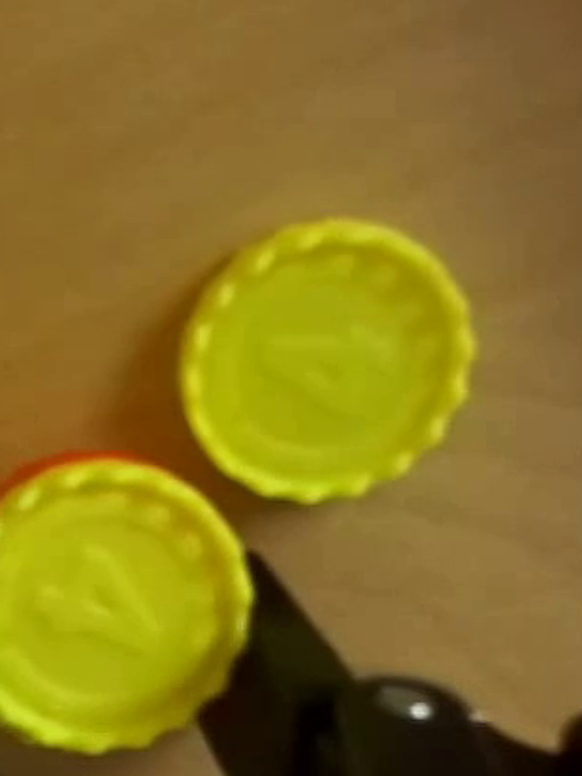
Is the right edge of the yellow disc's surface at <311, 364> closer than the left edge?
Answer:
no
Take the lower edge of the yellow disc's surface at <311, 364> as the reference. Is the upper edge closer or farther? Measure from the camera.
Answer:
closer
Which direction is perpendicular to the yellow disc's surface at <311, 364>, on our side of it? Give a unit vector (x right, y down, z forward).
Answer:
x=0.28, y=0.33, z=-0.90
